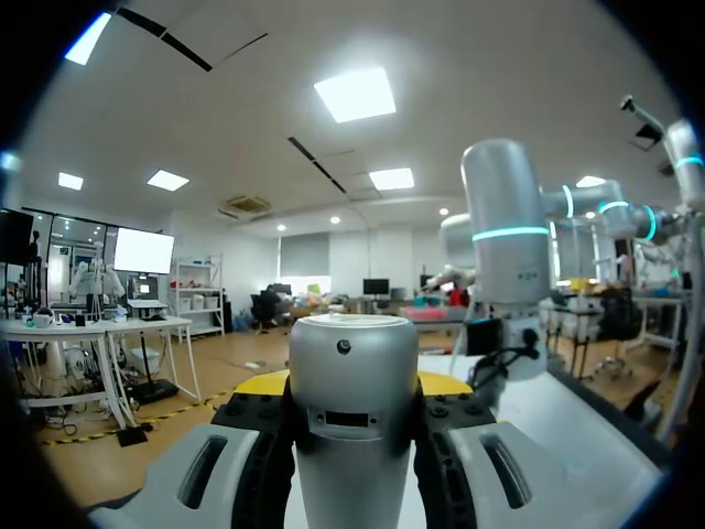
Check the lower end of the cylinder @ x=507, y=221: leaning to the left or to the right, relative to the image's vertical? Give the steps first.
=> Ends: lower x=514, y=304; upper x=488, y=140
Result: Right.
